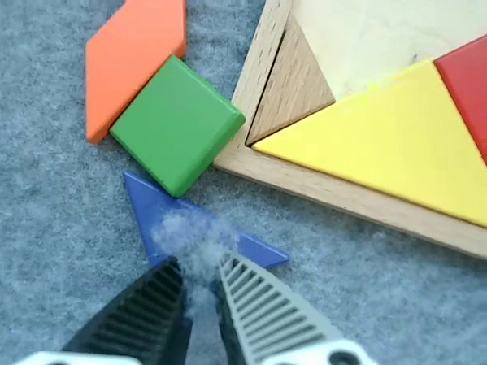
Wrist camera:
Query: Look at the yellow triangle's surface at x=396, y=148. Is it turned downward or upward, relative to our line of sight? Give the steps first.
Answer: Normal (right, down, forward): (0.02, -0.10, -0.99)
Result: Up
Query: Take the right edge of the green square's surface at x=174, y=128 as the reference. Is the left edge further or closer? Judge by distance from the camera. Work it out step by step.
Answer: Normal (right, down, forward): (-0.26, -0.09, -0.96)
Result: Further
